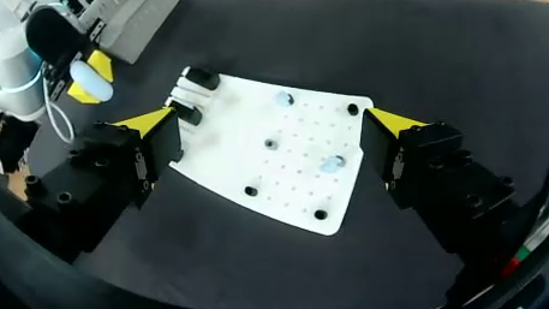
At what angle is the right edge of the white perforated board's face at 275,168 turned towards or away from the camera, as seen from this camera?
Towards by 21°.
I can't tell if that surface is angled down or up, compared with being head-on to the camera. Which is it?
Up.
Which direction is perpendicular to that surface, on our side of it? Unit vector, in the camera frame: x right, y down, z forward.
(-0.35, -0.26, -0.90)
